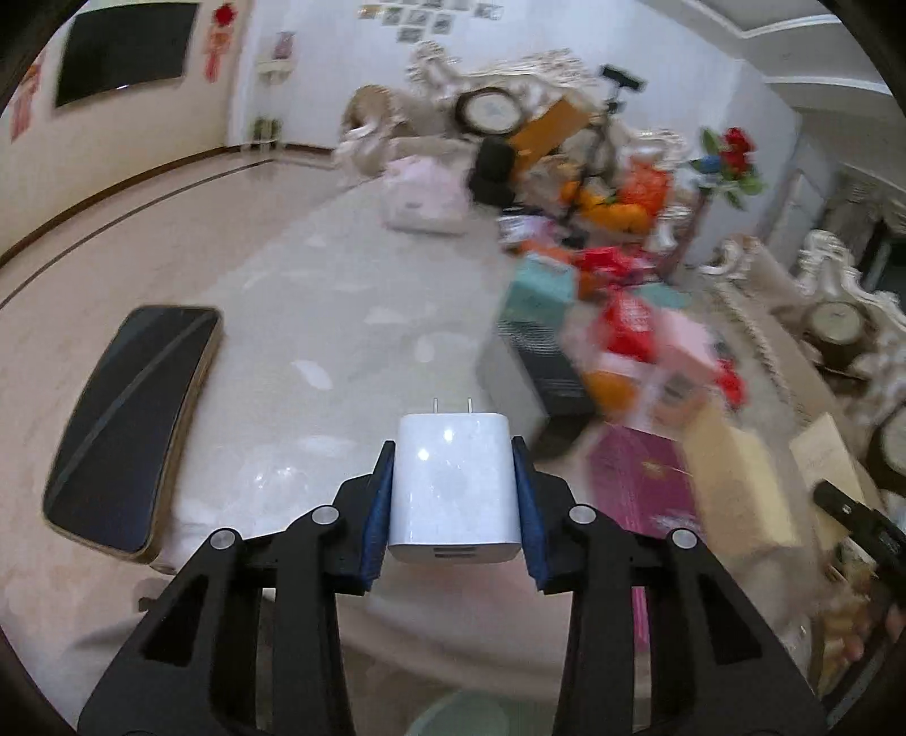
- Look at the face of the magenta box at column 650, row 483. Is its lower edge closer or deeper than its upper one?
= Closer.
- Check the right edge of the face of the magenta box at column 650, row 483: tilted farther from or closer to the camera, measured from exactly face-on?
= Farther from the camera.
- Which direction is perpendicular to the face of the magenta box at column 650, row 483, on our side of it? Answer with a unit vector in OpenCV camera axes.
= x=0.25, y=-0.73, z=-0.63
